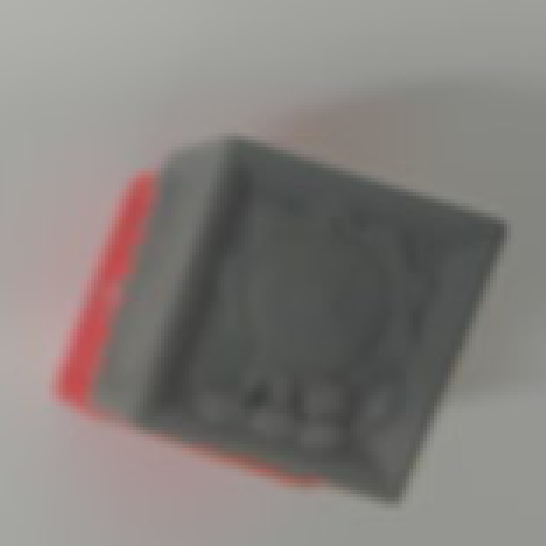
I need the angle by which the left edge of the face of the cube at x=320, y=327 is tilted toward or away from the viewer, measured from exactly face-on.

15 degrees toward.

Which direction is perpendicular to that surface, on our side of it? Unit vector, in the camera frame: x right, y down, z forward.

(0.23, 0.00, -0.97)

